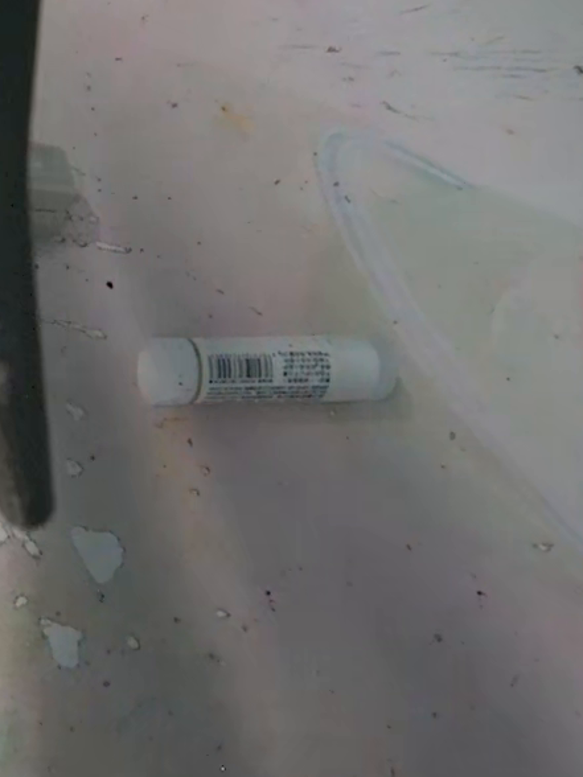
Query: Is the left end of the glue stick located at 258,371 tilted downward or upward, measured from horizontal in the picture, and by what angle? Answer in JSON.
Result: {"direction": "down", "degrees": 1}
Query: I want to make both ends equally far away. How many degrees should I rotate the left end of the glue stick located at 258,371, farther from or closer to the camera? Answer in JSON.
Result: {"turn": "farther", "degrees": 29}
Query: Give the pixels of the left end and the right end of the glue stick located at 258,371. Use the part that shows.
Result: 136,373 and 395,368
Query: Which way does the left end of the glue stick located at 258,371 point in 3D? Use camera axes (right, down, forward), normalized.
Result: [-0.86, 0.04, -0.50]
